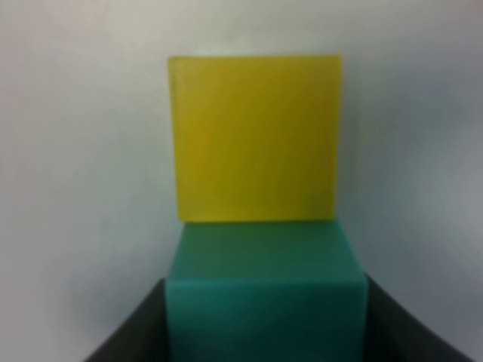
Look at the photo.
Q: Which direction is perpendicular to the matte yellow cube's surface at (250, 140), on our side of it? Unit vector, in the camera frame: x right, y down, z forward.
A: [0.03, 0.31, -0.95]
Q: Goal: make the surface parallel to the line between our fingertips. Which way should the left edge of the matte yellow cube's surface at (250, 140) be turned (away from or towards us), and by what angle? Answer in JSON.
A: {"turn": "none", "degrees": 0}
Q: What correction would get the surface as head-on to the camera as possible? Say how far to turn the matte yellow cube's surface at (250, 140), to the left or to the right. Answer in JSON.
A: {"turn": "left", "degrees": 3}
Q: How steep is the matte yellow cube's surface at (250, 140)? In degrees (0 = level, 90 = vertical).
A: 3°
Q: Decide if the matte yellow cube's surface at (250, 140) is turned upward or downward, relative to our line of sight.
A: down
